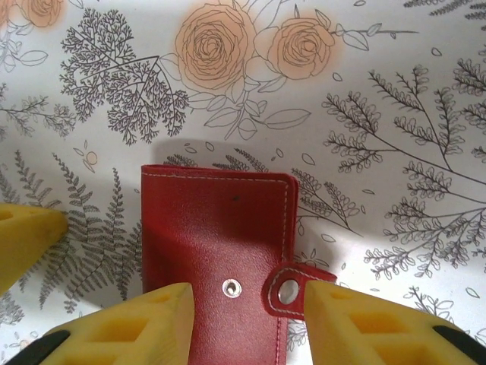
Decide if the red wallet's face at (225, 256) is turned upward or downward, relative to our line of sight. Down.
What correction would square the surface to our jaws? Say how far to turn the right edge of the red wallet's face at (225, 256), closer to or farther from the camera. Turn it farther from the camera by 13 degrees.
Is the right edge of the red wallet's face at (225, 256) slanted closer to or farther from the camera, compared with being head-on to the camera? Closer.
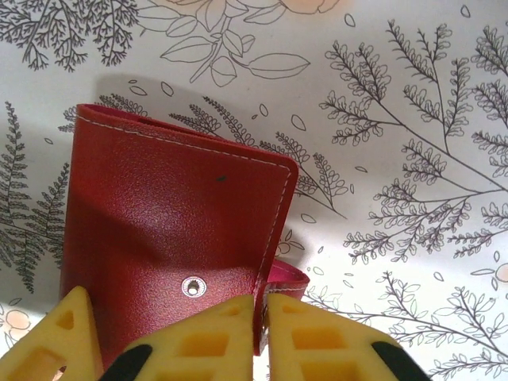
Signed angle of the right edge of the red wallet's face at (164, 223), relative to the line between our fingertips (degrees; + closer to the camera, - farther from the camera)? -3
